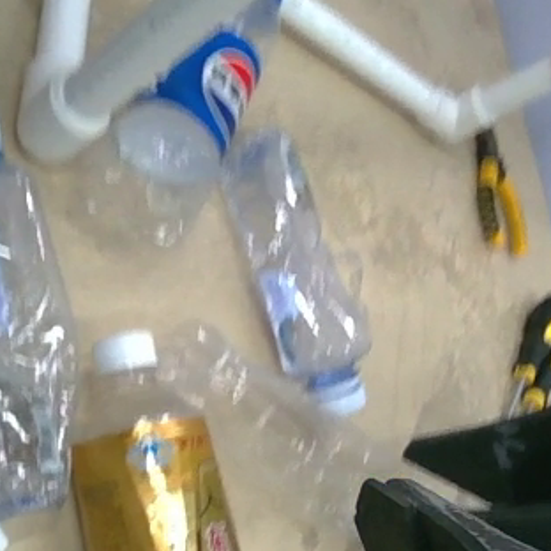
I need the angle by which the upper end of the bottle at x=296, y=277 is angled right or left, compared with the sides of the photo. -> 20° left
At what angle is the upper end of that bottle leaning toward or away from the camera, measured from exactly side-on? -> 4° away
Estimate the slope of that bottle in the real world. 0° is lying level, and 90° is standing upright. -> 2°
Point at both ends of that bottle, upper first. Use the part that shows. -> x=245, y=138 and x=346, y=415
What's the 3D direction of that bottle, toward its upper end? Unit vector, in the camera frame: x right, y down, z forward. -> x=-0.34, y=-0.94, z=0.08
